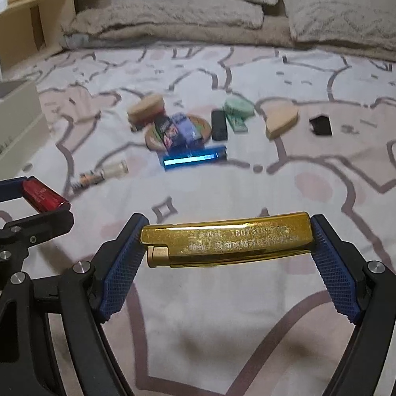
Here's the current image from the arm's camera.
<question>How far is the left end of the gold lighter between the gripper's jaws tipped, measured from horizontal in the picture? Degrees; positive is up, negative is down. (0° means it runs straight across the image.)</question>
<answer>-5</answer>
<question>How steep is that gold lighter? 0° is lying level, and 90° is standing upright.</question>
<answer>2 degrees.</answer>
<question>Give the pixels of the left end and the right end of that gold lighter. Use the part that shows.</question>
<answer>(x=140, y=247) and (x=312, y=231)</answer>
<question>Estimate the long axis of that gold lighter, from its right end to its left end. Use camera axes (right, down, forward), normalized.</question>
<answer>x=-1.00, y=0.07, z=0.04</answer>
